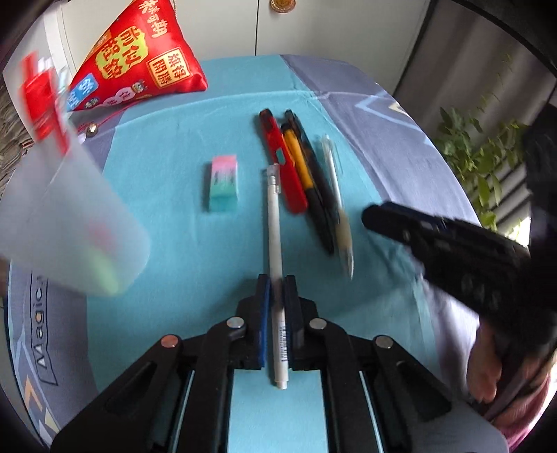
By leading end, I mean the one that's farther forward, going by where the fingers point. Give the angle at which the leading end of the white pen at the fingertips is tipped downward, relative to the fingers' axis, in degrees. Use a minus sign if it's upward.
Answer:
-48
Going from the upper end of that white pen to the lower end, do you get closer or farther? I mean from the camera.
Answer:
Closer.
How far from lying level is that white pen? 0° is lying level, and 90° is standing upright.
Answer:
1°.
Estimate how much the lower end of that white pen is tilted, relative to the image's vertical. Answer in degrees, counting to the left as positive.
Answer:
-3
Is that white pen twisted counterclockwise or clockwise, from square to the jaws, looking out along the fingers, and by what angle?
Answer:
4° CCW.
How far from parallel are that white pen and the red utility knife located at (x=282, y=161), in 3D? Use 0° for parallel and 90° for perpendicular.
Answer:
12°.
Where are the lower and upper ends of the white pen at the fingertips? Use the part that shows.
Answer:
(x=282, y=389) and (x=271, y=164)
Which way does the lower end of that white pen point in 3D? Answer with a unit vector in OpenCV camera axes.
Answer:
[0.05, 0.89, -0.45]
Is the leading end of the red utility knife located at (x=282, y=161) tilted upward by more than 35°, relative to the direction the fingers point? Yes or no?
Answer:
Yes.
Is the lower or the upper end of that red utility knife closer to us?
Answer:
Lower.
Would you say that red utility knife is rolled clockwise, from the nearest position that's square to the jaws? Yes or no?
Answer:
No.
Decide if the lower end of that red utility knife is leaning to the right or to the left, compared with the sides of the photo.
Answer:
Right.
